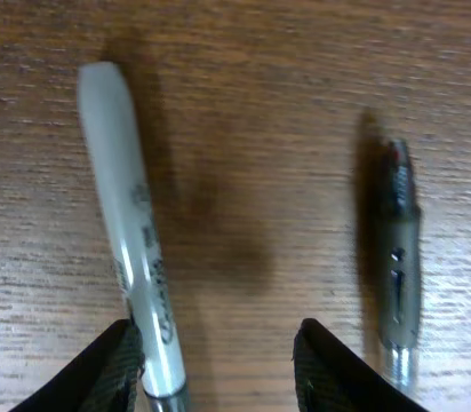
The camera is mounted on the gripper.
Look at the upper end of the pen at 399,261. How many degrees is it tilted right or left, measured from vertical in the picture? left by 1°
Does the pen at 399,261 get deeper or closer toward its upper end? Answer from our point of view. closer
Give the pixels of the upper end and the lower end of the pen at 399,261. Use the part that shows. 398,140 and 400,391
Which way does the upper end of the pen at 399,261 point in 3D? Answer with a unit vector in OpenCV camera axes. (-0.17, -0.92, -0.36)
